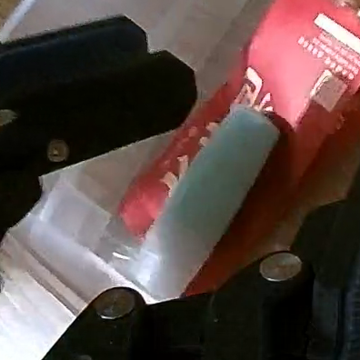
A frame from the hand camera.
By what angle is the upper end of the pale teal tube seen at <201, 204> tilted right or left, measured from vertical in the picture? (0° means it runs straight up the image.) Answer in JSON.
{"direction": "right", "degrees": 32}
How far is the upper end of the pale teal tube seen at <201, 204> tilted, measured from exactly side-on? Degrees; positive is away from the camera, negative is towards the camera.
-5
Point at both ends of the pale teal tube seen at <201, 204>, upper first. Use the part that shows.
<262, 113> and <145, 297>
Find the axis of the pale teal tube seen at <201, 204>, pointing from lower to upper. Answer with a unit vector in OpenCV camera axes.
x=0.57, y=-0.82, z=-0.07
